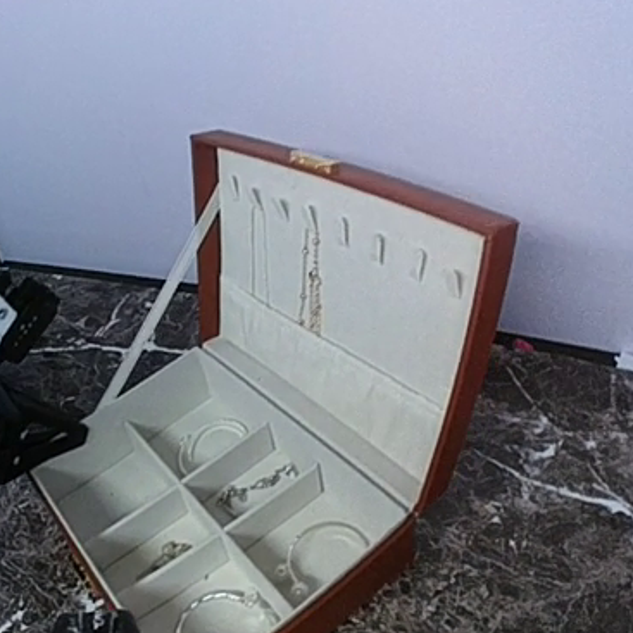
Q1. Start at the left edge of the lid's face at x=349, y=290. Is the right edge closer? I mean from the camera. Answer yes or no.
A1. yes

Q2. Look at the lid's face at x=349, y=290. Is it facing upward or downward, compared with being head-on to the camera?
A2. down

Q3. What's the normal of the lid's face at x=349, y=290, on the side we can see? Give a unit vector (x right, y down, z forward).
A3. x=-0.71, y=0.32, z=-0.63

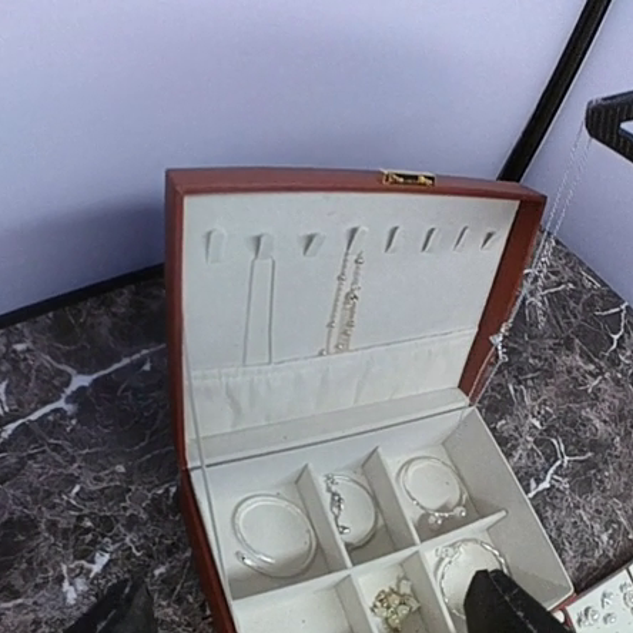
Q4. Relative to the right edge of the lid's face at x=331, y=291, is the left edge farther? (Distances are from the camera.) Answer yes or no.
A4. no

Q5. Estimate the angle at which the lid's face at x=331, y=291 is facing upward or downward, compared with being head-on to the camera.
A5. down by 32 degrees

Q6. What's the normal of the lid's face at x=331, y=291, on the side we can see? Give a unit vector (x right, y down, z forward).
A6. x=0.41, y=0.51, z=-0.75

